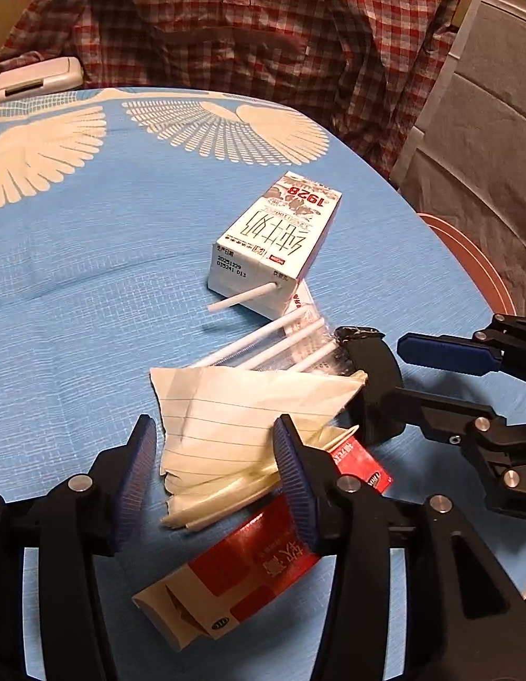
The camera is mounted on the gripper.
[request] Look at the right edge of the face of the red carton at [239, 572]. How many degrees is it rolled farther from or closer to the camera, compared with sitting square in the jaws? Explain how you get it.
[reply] Normal (right, down, forward): (0.22, -0.51, -0.83)
Line between the fingertips: (0.99, 0.01, 0.16)
Result: 5 deg farther
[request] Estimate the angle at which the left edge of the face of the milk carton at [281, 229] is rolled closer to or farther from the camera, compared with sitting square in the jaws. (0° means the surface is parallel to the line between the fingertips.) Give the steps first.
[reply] Normal (right, down, forward): (0.24, -0.53, -0.81)
Line between the fingertips: (0.99, 0.01, 0.16)
Result: 6 deg closer
